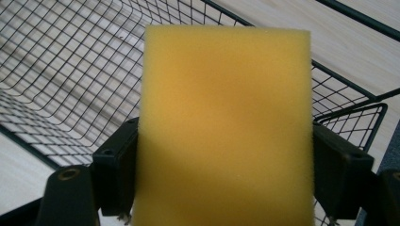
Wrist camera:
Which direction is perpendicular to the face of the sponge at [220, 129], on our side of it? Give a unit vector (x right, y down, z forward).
[0.01, -0.04, -1.00]

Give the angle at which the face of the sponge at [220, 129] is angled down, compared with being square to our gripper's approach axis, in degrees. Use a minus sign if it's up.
-20

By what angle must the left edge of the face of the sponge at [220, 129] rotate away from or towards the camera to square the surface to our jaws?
0 degrees

